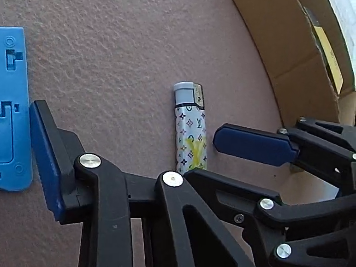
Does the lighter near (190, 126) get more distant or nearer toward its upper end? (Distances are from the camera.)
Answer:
more distant
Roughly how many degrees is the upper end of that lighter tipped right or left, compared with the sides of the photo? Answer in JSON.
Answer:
{"direction": "left", "degrees": 2}
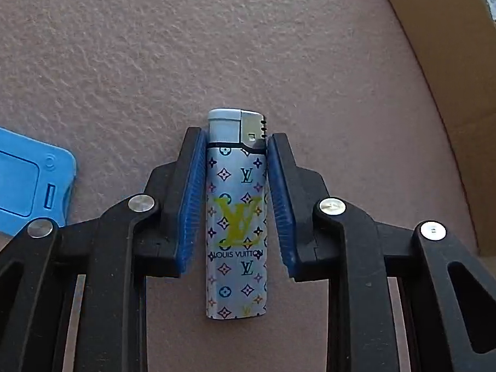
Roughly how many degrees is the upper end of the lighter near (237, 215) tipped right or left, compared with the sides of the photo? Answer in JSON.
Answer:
{"direction": "none", "degrees": 0}
